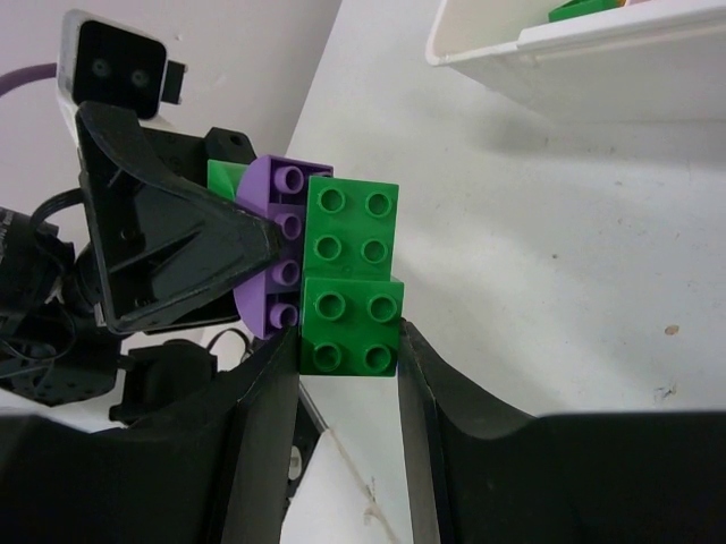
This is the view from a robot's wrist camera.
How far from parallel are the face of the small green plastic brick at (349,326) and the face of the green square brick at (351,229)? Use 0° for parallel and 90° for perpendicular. 5 degrees.
